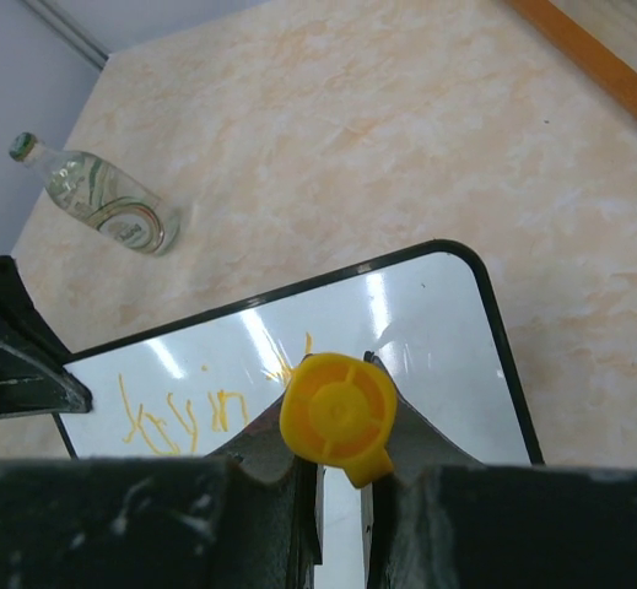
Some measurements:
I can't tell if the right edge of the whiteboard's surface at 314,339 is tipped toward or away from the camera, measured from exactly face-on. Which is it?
Toward the camera
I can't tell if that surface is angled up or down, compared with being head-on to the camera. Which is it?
Down
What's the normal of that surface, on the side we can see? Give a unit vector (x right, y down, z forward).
x=-0.41, y=0.20, z=-0.89
